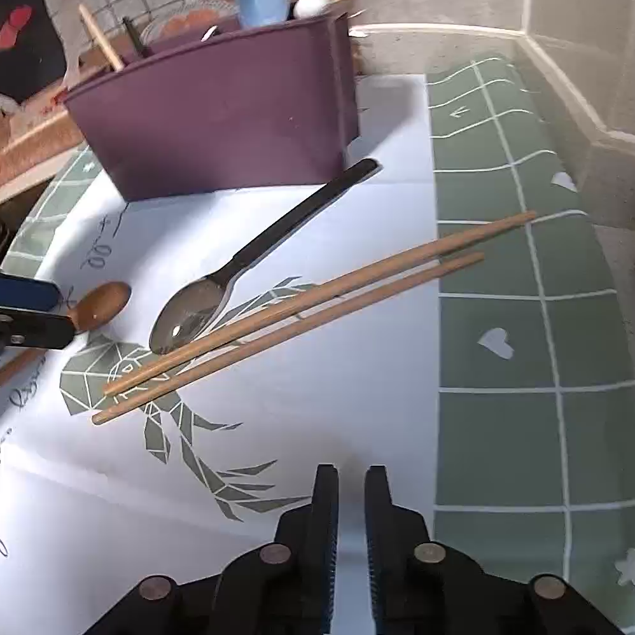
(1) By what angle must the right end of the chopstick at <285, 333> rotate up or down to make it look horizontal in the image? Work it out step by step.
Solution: Ends: right <483, 254>; left <93, 423>
Result: Turn it 23° down
